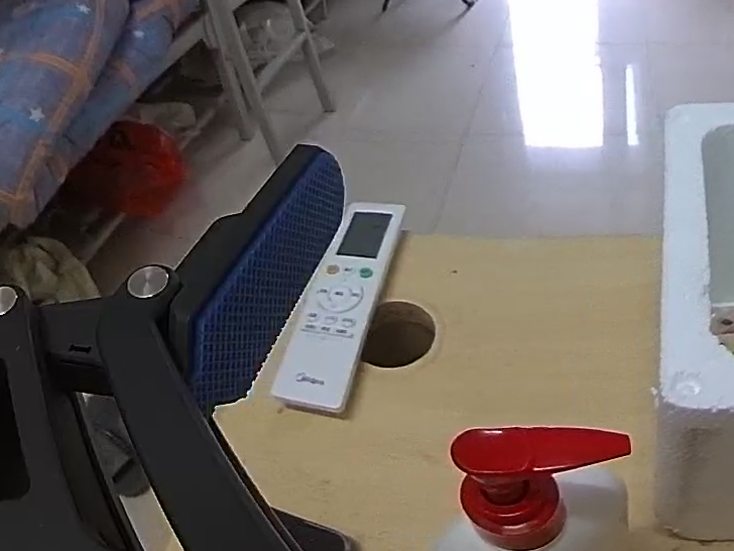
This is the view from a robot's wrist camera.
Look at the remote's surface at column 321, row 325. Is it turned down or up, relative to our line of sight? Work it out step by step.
Normal (right, down, forward): (-0.21, -0.66, -0.72)
Result: Up

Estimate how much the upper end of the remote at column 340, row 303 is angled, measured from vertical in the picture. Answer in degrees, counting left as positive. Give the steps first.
Ends: upper column 382, row 197; lower column 302, row 410
Result: -21

